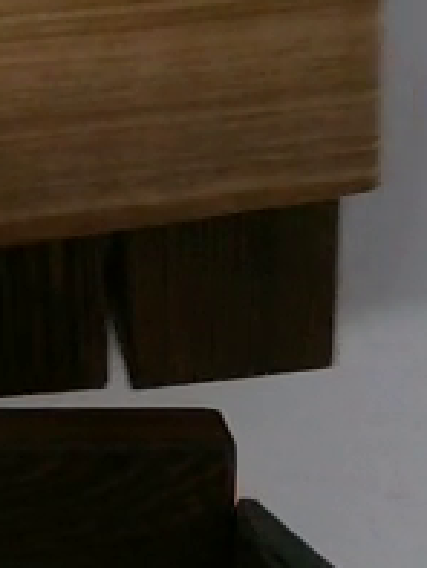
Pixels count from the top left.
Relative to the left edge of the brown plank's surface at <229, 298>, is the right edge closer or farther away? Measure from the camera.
Farther away.
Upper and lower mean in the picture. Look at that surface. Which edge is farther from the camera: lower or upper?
Lower.
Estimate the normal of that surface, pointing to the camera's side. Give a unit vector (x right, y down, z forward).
[0.21, 0.41, -0.89]
